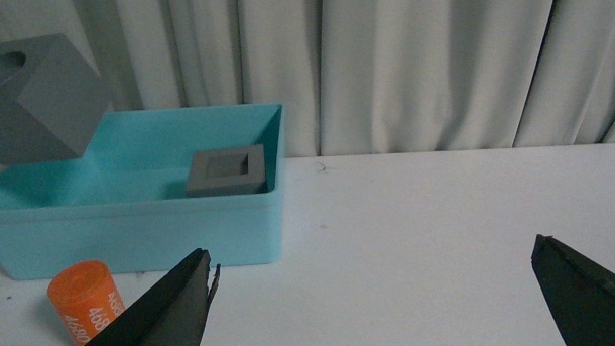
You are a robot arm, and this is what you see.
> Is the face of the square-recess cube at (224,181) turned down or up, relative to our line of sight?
up
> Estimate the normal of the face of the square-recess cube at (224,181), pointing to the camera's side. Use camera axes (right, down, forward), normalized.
x=-0.03, y=-0.82, z=-0.57
